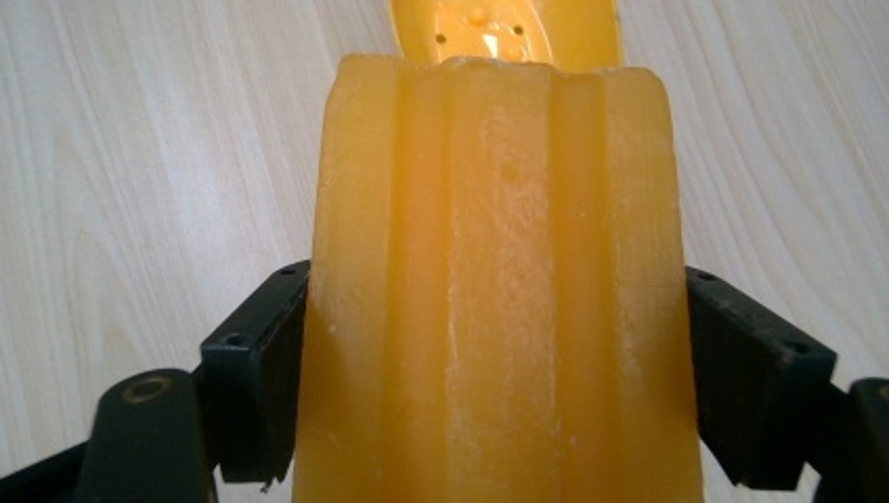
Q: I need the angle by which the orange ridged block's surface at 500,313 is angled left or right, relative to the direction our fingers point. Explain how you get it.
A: Normal (right, down, forward): x=0.01, y=-0.16, z=-0.99
Fingers: x=-0.01, y=-0.31, z=0.95
Result: 0°.
